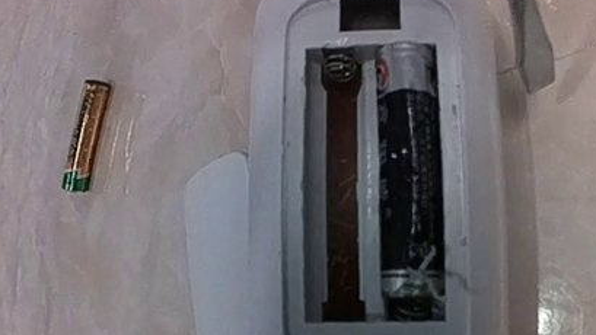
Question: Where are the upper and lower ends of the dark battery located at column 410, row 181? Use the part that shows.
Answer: column 405, row 42 and column 413, row 321

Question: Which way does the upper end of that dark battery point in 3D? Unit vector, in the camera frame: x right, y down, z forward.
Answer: [0.00, -0.97, 0.25]

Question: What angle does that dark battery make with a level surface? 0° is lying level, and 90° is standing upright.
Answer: 2 degrees

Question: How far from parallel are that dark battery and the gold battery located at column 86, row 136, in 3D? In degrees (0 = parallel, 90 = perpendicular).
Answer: 20 degrees

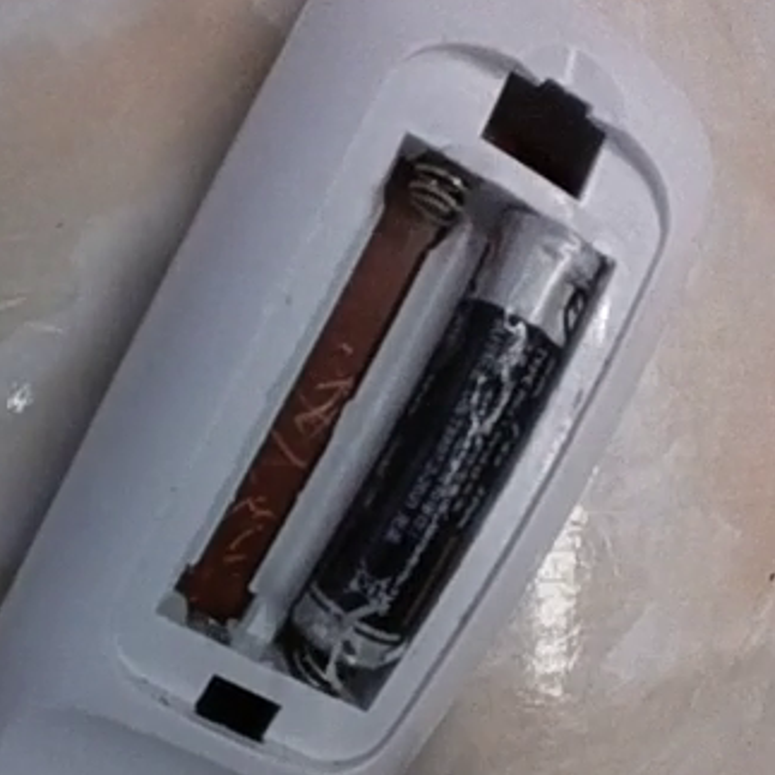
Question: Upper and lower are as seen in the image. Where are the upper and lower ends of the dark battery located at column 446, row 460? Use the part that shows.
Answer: column 564, row 226 and column 312, row 684

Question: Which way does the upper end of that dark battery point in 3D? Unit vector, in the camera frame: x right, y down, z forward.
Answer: [0.48, -0.88, 0.02]

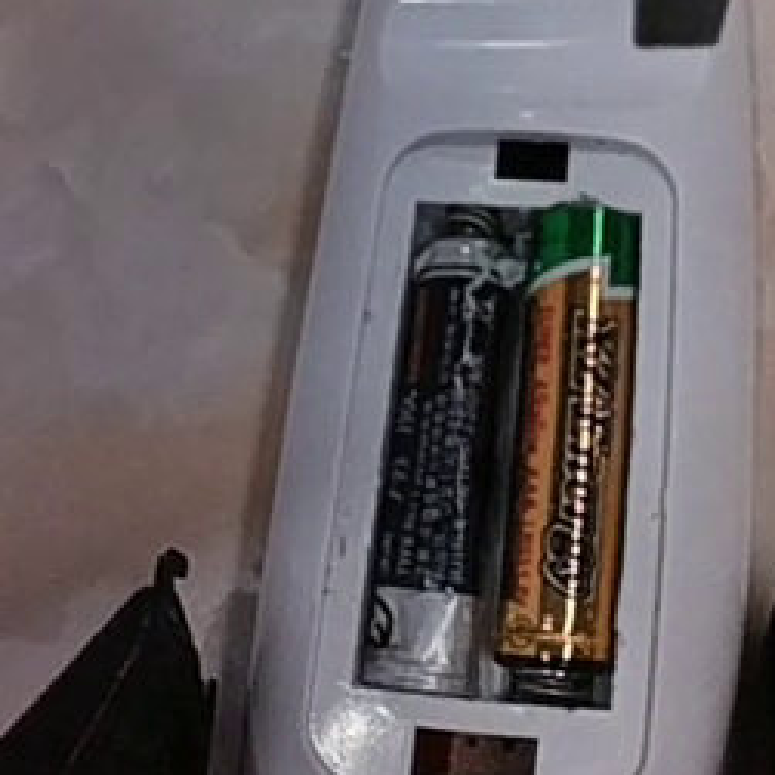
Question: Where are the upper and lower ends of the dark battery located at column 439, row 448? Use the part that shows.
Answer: column 465, row 206 and column 412, row 691

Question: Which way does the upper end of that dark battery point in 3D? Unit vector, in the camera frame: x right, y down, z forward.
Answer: [0.12, -0.97, 0.22]

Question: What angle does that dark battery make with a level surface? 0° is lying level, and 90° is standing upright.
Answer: 1 degree

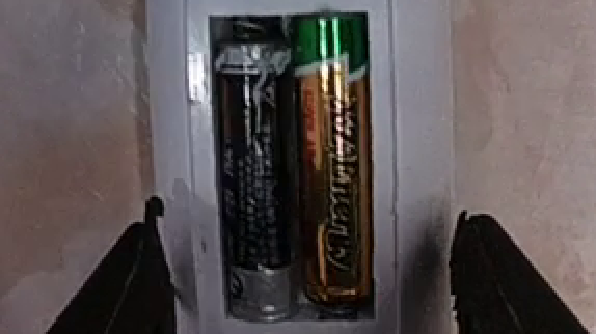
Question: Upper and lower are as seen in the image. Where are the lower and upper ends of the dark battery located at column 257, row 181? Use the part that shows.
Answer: column 261, row 320 and column 254, row 41

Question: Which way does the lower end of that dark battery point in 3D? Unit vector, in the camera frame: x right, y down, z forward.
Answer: [0.01, 0.96, 0.28]

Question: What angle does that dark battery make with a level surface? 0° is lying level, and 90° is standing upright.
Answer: 0 degrees

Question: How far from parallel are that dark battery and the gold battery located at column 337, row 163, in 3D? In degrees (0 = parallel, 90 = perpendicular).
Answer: 1 degree

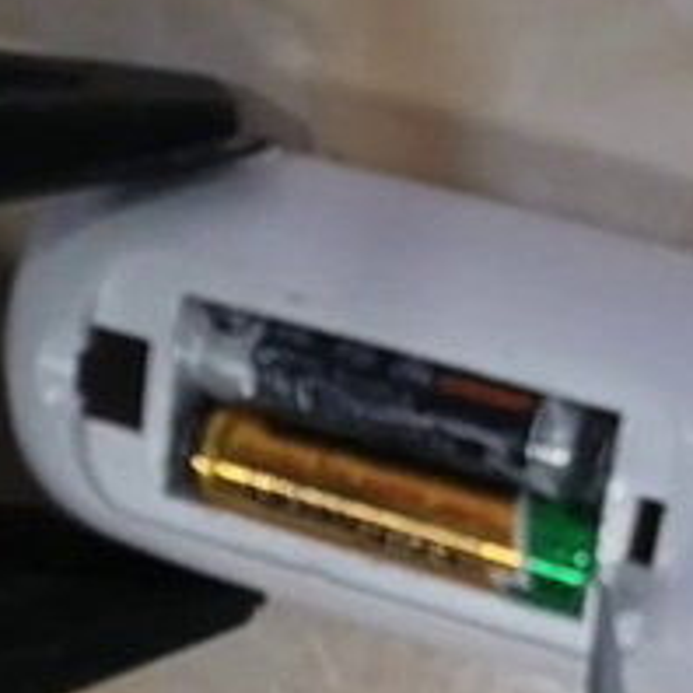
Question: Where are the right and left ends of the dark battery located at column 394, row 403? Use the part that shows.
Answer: column 607, row 467 and column 180, row 339

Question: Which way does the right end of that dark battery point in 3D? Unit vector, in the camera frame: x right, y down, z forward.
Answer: [0.89, 0.26, -0.38]

